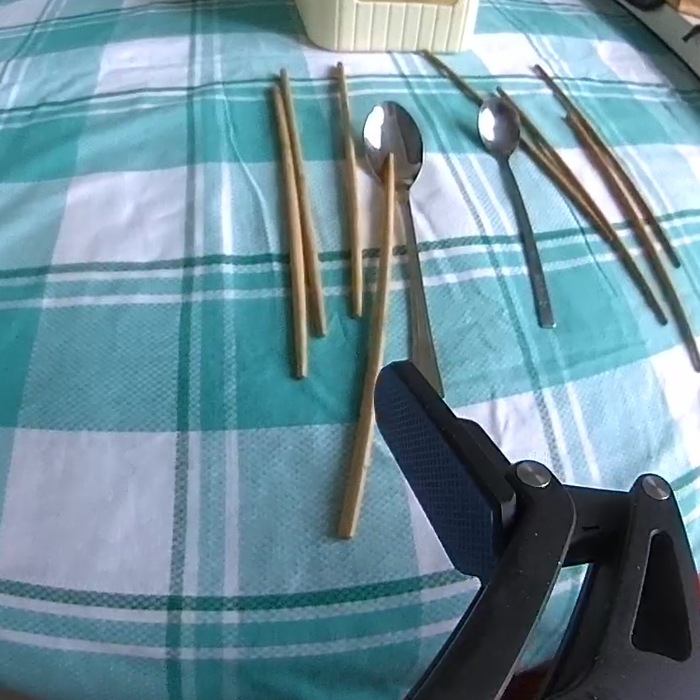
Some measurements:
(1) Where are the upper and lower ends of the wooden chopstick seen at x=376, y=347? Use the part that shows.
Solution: x=389, y=153 and x=341, y=537
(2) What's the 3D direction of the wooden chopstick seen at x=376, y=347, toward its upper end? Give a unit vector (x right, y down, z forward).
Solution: x=0.12, y=-0.87, z=0.48
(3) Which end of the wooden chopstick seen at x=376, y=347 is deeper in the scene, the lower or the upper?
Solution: upper
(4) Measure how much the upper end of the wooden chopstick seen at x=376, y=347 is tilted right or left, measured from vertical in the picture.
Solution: 7° right
